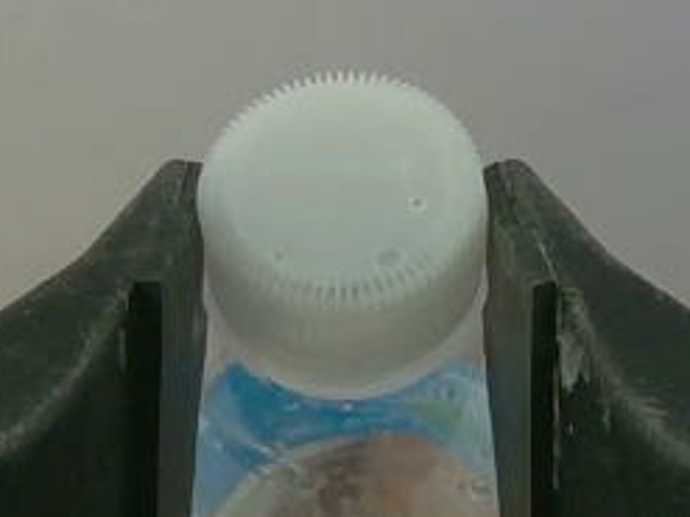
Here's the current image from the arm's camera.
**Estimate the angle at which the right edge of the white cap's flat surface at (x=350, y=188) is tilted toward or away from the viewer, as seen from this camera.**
2° away.

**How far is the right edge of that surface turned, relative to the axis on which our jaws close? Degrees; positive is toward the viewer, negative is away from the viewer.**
-3

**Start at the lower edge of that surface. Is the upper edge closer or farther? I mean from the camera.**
Farther.

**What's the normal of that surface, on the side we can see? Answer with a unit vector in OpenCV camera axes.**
(0.03, -0.38, -0.92)

